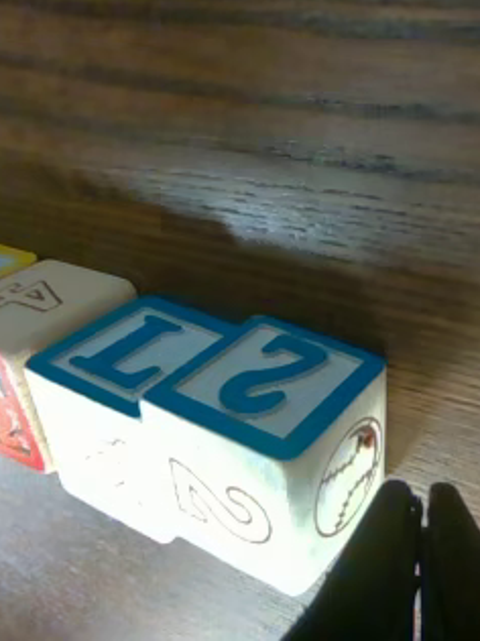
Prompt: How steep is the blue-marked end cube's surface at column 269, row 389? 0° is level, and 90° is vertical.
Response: 90°

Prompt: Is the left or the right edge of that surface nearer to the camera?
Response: right

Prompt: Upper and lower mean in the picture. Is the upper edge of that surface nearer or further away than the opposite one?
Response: further away

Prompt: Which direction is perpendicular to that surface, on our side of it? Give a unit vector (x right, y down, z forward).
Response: [-0.10, -0.84, -0.54]

